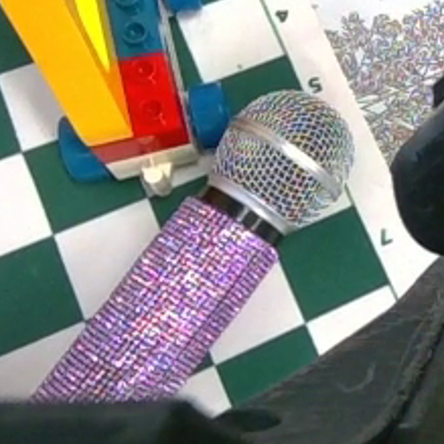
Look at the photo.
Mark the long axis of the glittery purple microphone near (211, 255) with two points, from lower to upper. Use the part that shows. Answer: (84, 429) and (324, 102)
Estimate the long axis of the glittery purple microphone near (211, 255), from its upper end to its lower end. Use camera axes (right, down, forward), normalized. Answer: (-0.57, 0.82, -0.02)
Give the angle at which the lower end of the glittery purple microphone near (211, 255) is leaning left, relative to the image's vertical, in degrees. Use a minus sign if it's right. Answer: 36
